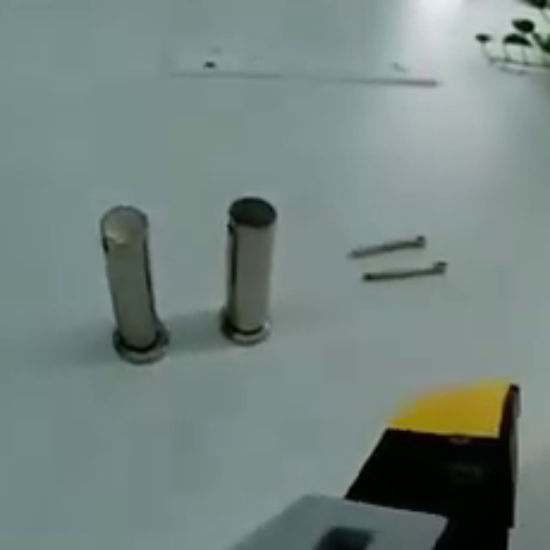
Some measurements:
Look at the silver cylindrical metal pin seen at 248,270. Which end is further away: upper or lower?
Lower

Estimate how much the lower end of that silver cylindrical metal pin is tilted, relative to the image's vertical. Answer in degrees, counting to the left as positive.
3

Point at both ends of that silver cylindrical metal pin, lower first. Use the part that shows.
247,343 and 254,197

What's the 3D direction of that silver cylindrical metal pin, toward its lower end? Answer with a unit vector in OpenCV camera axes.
x=-0.09, y=0.73, z=0.68

